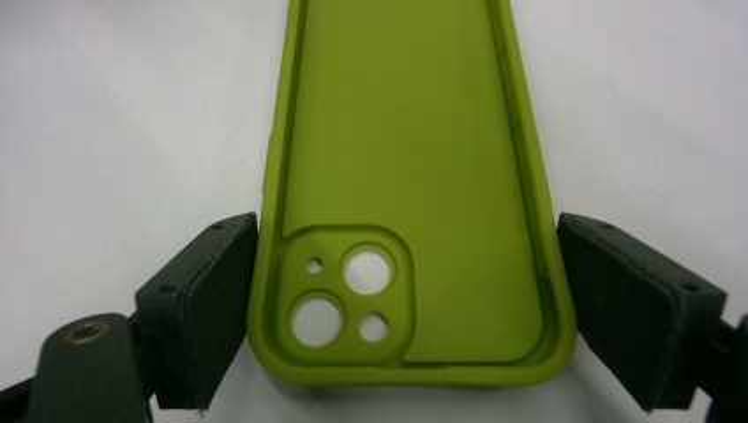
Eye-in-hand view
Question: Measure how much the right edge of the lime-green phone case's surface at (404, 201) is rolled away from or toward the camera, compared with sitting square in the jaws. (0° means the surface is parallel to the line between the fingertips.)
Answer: 0 deg

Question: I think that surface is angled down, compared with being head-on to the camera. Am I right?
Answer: nope

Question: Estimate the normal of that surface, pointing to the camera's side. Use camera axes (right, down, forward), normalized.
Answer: [0.00, -0.39, -0.92]

